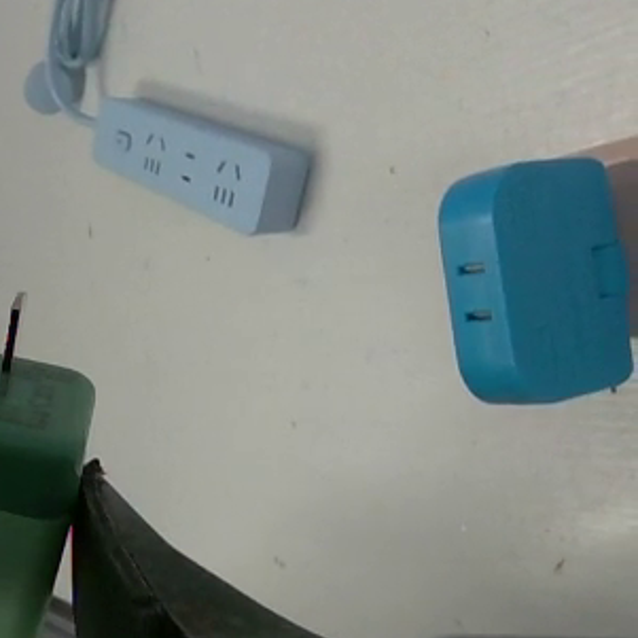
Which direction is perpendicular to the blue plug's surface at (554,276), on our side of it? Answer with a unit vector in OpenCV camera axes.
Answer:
x=0.66, y=-0.10, z=-0.75
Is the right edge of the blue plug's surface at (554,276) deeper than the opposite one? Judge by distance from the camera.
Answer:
Yes.
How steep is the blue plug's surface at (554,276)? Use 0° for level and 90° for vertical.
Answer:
88 degrees.
